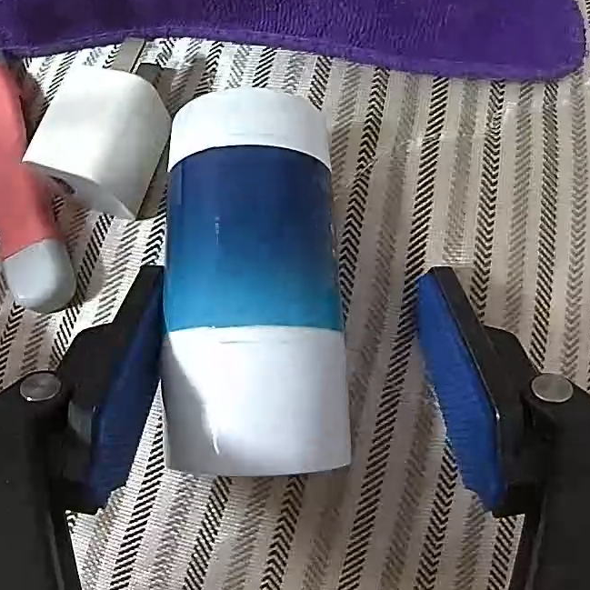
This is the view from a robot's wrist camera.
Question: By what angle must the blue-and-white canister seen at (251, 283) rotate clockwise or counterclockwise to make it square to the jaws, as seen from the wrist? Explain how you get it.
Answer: Ends: upper (248, 87); lower (258, 478)
Axis, lower to upper (right, down, forward): x=-0.04, y=-0.99, z=0.15
Fingers: x=0.01, y=-0.52, z=0.86
Result: Turn it clockwise by 3 degrees.

